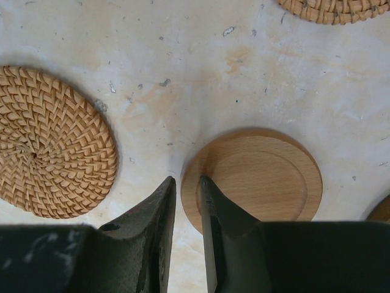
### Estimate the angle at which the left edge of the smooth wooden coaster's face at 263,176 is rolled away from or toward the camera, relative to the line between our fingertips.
away by 7°

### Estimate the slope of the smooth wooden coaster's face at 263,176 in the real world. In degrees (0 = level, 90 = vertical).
2°

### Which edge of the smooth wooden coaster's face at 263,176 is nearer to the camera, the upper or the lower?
upper

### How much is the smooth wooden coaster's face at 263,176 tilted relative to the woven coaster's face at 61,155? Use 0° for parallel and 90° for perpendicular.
1°

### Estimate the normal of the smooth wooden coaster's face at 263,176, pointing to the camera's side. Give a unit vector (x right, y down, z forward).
(-0.10, 0.42, -0.90)

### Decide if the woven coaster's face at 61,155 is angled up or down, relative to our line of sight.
down

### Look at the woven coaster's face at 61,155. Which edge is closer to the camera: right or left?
right

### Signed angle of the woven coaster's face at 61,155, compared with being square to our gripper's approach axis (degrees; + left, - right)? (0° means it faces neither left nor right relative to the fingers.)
6

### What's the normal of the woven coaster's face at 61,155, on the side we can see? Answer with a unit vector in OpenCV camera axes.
(-0.08, 0.41, -0.91)

